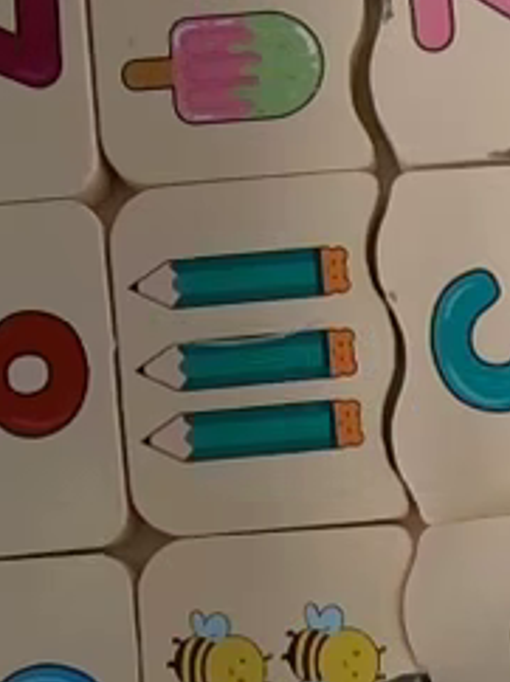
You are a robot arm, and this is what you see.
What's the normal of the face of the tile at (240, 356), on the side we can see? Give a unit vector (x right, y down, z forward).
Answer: (-0.16, -0.23, -0.96)
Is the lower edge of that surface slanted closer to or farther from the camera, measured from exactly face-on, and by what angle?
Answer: closer by 13 deg
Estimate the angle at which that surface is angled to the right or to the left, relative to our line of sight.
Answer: left by 10 deg
